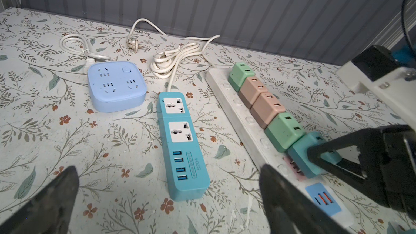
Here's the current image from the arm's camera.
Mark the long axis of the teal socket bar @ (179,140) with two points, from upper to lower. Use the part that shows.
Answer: (169,90) and (190,200)
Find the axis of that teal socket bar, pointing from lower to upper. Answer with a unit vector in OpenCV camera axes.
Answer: x=-0.29, y=-0.79, z=0.55
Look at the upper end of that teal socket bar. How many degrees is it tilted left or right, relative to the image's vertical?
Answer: left by 11 degrees
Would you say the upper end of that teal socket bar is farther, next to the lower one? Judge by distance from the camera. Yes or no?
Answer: yes
